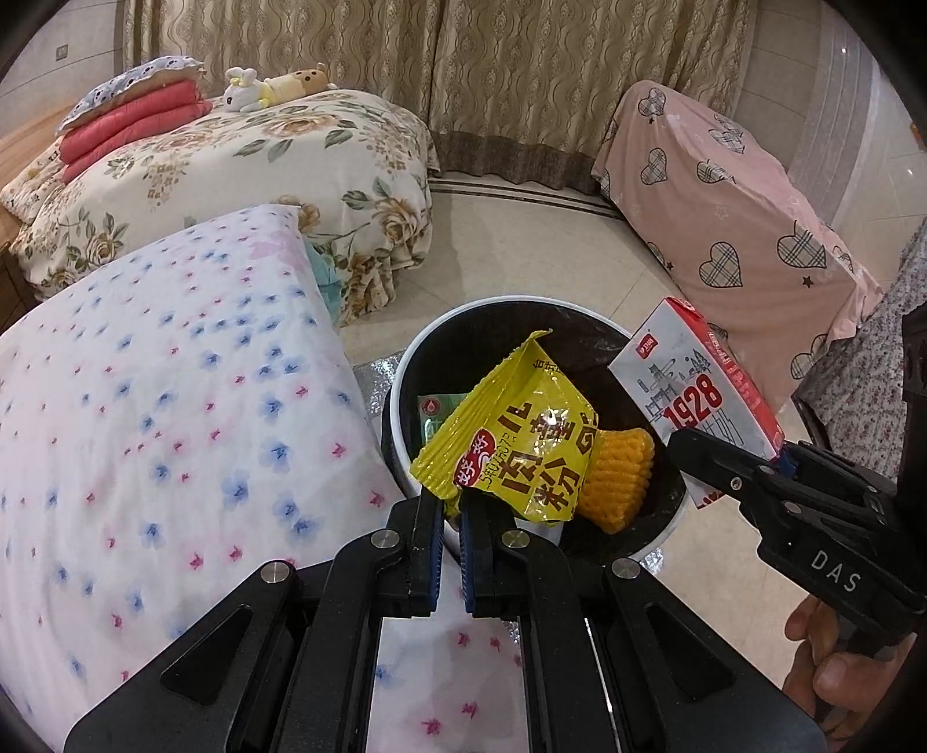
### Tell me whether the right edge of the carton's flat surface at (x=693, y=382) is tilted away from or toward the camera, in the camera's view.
Toward the camera.

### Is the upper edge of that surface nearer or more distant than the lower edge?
Nearer.

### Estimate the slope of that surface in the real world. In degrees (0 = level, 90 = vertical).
79°.

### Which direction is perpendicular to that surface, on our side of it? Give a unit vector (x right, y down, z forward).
[-0.84, 0.13, -0.53]

